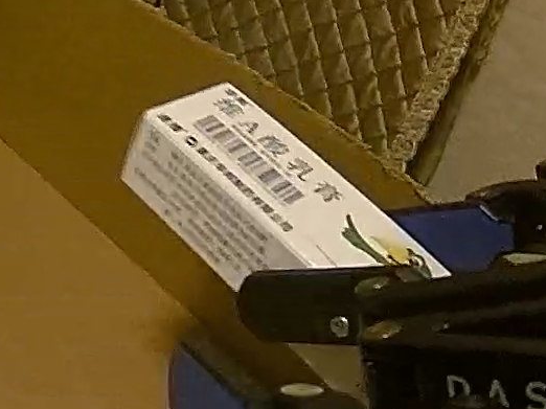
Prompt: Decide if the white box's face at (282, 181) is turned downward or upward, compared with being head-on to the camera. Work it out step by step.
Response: Normal (right, down, forward): x=0.37, y=-0.69, z=-0.62
Result: Upward.

